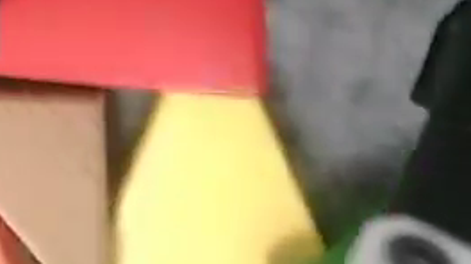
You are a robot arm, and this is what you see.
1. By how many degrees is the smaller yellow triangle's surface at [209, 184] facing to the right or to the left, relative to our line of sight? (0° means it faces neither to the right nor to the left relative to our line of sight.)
1 deg to the right.
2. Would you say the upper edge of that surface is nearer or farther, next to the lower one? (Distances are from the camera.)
Nearer.
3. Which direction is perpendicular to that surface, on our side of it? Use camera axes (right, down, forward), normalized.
[0.05, 0.53, -0.85]
